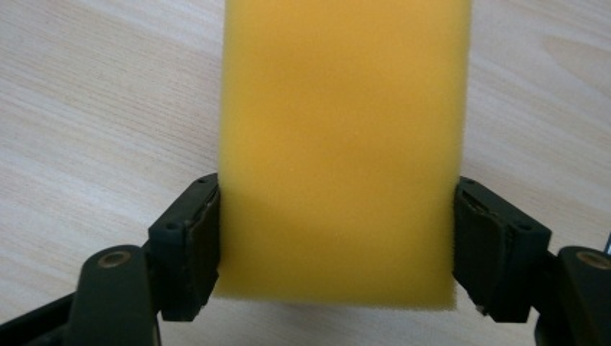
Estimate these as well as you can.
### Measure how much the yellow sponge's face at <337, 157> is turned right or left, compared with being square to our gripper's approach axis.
3 deg left.

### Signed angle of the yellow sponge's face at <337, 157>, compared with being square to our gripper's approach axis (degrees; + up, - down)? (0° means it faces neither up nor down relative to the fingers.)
16

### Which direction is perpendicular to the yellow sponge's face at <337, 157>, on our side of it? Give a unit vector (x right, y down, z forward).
(-0.04, 0.03, -1.00)

